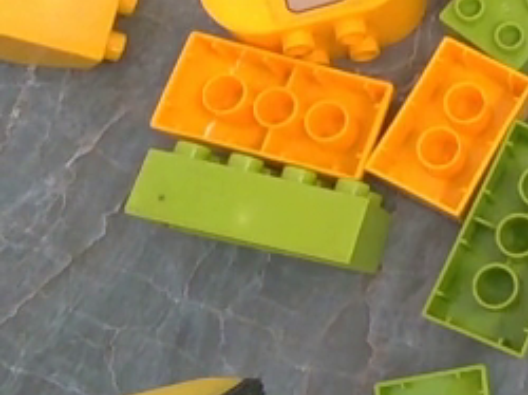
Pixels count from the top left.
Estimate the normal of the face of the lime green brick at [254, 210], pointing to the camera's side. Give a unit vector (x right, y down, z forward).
(-0.33, -0.18, -0.92)
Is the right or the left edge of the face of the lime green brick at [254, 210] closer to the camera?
the right edge
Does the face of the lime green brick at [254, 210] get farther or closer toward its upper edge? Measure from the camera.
farther
